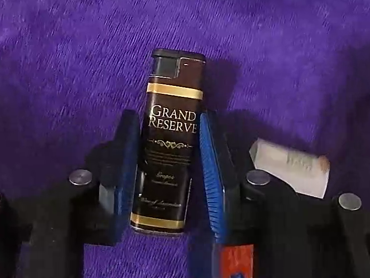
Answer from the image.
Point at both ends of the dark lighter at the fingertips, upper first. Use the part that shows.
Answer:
178,50 and 156,235
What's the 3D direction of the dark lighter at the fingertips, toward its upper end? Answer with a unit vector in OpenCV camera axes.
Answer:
(0.11, -0.99, -0.01)
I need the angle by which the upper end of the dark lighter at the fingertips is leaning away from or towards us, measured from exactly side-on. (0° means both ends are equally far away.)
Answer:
2 deg towards
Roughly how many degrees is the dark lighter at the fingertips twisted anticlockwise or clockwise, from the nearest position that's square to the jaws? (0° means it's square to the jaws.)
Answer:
8 deg clockwise
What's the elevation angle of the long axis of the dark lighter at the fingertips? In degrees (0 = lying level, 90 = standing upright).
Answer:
8 deg
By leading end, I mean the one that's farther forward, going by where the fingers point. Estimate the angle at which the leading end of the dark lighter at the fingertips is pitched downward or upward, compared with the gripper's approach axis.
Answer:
58 deg up
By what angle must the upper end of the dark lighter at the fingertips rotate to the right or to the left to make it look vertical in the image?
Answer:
turn it 7 deg left
